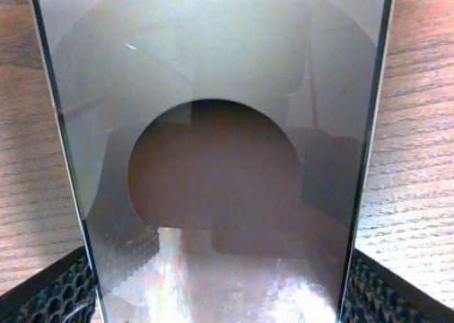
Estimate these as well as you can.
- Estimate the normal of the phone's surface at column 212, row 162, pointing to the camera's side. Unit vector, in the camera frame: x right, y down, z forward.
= [0.00, 0.34, -0.94]
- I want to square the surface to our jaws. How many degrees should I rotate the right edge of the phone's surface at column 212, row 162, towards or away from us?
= turn it away from us by 1°
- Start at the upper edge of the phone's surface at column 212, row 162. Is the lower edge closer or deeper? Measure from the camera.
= deeper
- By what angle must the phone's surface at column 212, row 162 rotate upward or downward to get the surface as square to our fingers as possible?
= turn it downward by 6°
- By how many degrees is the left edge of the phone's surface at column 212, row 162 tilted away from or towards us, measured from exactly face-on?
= away from us by 3°
